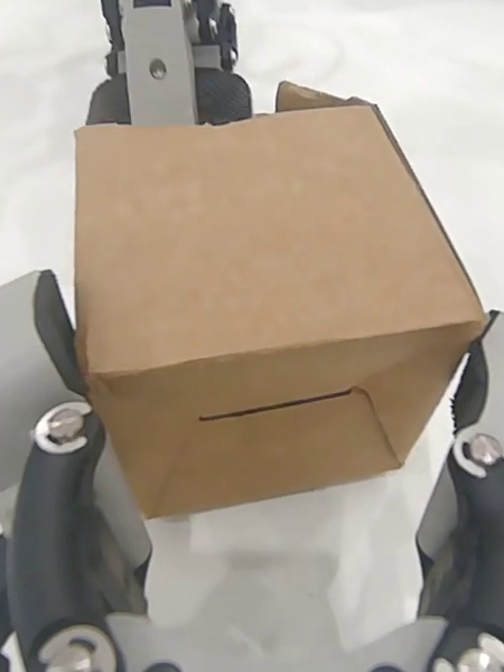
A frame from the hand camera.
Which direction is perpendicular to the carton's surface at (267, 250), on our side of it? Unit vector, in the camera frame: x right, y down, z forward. (-0.02, -0.57, -0.82)
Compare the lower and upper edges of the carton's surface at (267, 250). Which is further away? Upper
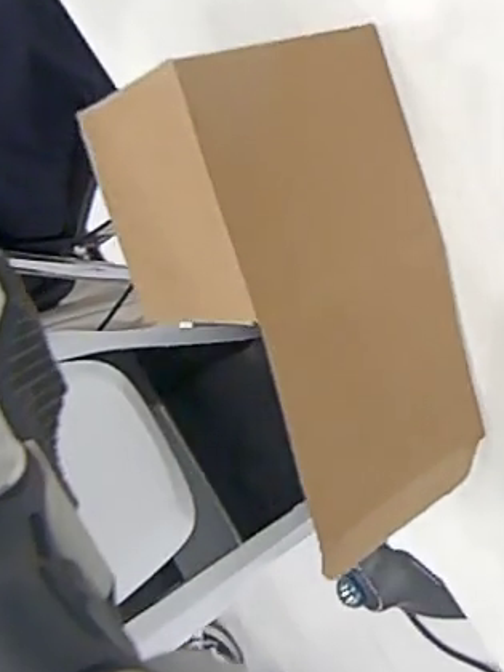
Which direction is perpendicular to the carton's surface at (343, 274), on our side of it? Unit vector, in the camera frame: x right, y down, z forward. (0.52, 0.08, -0.85)
